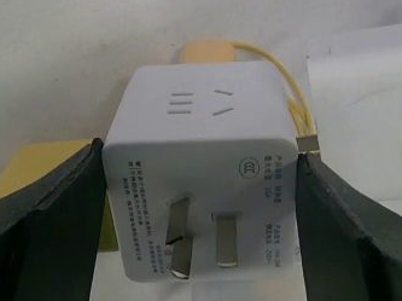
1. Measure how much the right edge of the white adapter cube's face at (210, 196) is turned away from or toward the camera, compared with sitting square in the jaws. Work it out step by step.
Normal (right, down, forward): [-0.06, 0.43, -0.90]
Line between the fingertips: [1.00, 0.01, -0.05]
Result: toward by 1°
